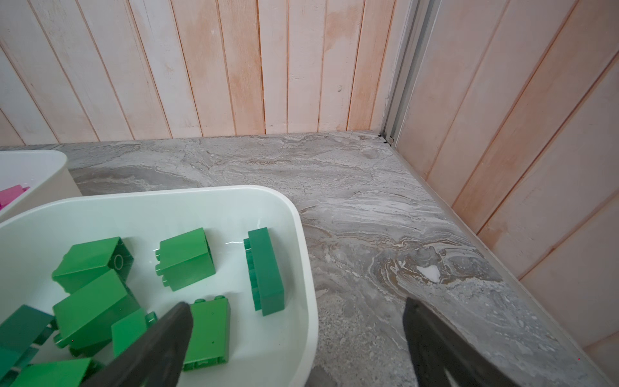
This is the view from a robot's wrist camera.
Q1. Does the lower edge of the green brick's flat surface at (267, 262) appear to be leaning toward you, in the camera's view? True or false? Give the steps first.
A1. Normal (right, down, forward): x=0.03, y=-0.76, z=-0.65
Result: true

